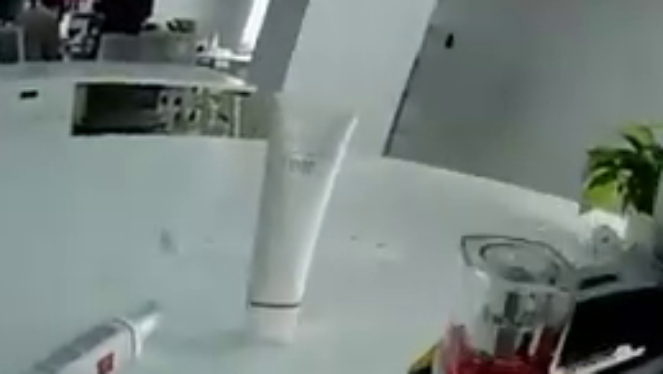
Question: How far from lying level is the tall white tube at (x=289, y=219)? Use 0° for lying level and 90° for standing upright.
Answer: 88°

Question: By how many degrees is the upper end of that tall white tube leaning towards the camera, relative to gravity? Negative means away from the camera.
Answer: -2

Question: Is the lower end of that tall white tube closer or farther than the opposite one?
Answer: farther

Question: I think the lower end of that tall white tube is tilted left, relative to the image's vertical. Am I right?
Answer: yes

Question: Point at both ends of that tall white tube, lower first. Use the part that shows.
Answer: (x=266, y=339) and (x=319, y=102)

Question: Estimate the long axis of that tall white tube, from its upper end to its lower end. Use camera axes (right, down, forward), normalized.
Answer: (-0.23, 0.95, 0.21)

